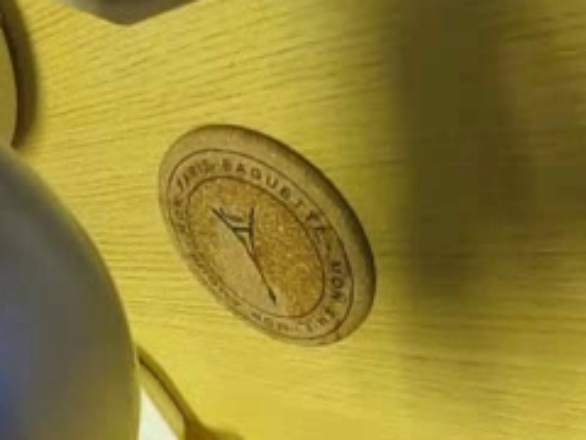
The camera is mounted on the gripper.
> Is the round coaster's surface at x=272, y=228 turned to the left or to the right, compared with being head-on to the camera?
left
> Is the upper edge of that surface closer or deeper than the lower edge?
closer
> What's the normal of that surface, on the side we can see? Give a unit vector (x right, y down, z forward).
[-0.55, 0.50, -0.68]
